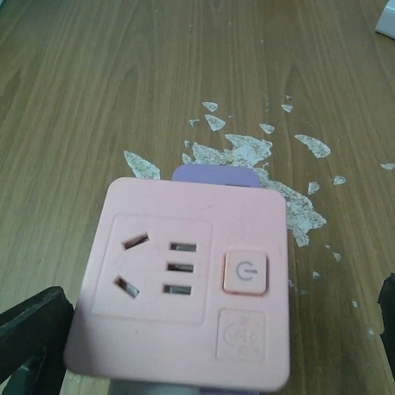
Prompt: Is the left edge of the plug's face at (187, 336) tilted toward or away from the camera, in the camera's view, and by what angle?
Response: 4° away from the camera

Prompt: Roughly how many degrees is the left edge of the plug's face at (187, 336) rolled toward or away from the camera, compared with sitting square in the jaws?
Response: 3° toward the camera

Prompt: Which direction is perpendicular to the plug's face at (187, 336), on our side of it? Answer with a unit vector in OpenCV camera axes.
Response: x=-0.04, y=-0.48, z=-0.88

